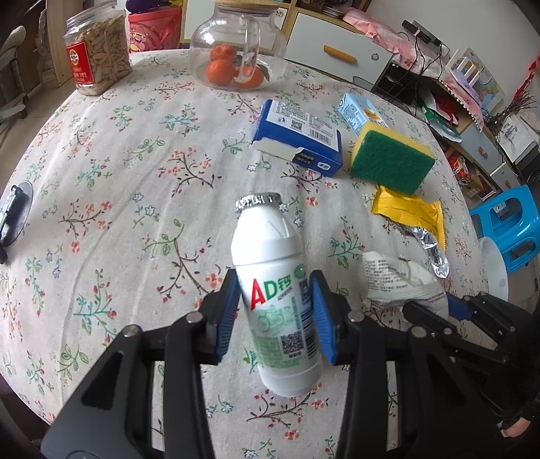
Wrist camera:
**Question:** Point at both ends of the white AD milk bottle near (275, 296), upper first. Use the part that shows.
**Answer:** (256, 193) and (297, 396)

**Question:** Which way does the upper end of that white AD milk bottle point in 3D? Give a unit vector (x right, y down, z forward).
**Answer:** (-0.19, -0.98, 0.09)

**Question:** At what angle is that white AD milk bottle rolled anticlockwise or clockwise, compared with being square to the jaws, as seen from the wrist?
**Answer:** 12 degrees anticlockwise

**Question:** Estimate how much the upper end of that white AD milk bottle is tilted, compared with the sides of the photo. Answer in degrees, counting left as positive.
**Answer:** 11

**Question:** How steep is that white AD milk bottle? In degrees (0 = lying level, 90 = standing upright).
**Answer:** 16 degrees

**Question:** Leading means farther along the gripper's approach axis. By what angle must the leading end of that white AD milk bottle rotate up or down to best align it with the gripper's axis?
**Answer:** turn it 67 degrees down

